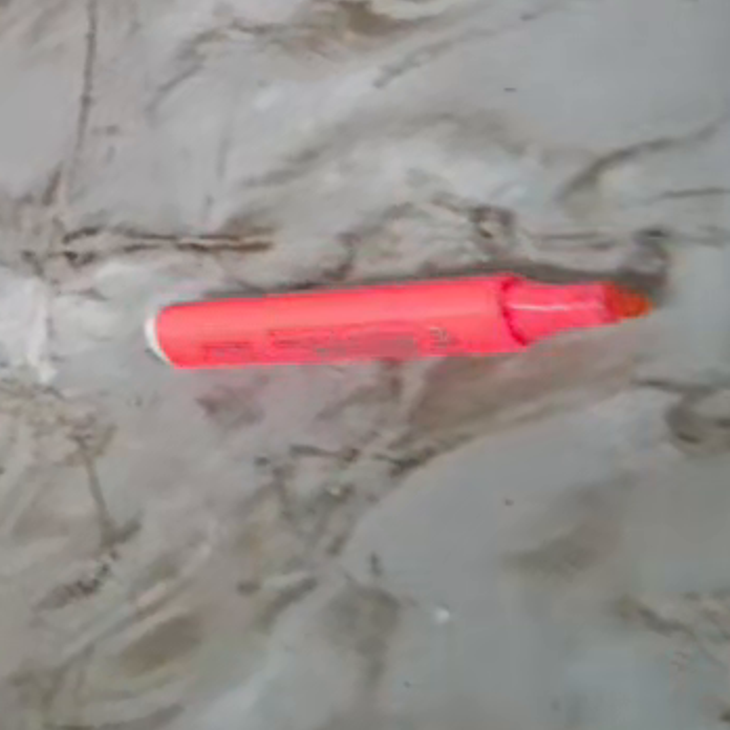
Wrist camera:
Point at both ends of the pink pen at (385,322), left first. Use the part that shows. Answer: (148,340) and (648,301)
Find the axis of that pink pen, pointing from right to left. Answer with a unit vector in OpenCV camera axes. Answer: [-0.84, 0.07, 0.53]
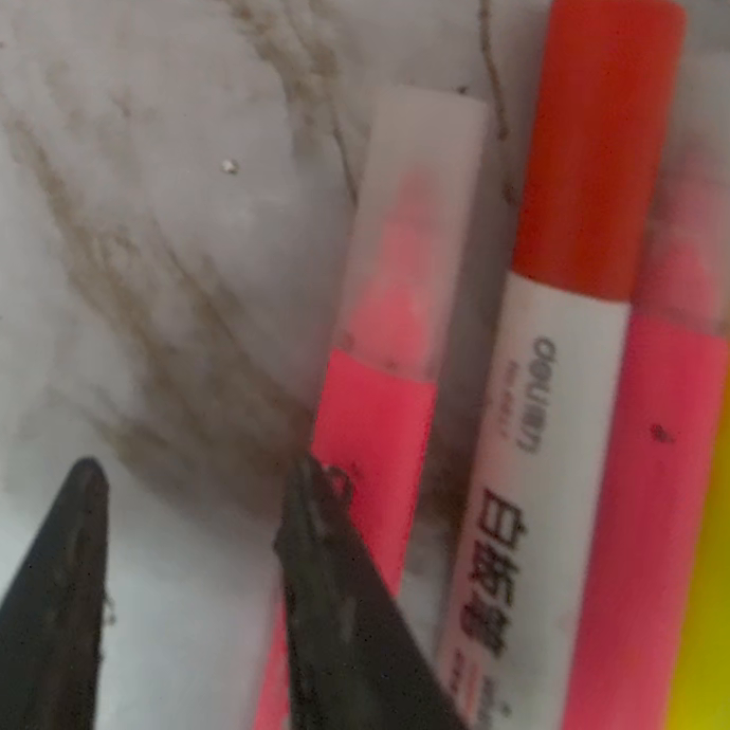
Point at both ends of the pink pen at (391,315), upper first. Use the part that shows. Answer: (431,91) and (345,571)
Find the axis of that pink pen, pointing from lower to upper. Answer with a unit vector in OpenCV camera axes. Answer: [0.23, -0.97, -0.10]
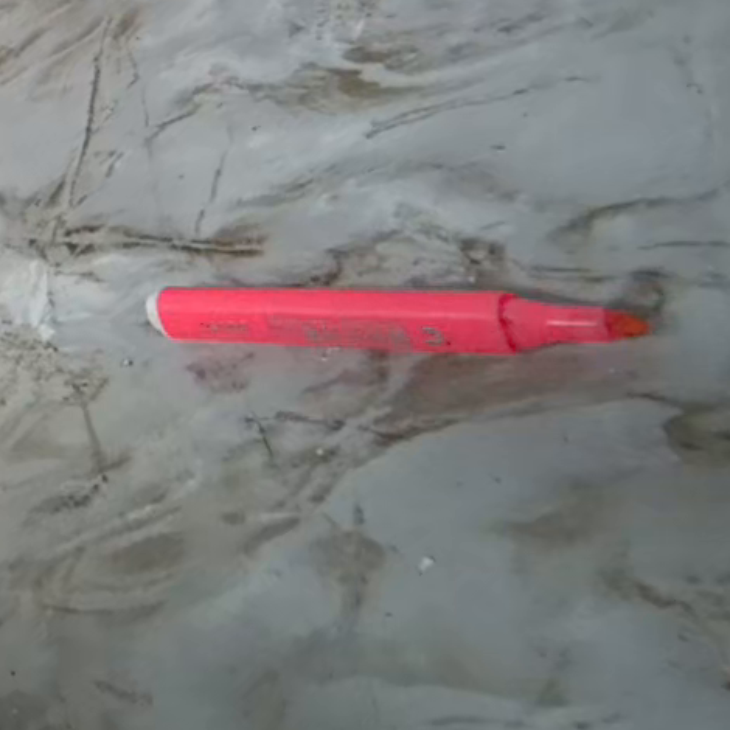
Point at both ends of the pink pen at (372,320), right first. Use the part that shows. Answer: (650,327) and (149,315)
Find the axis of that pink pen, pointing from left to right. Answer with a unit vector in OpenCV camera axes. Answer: [0.90, -0.02, -0.44]
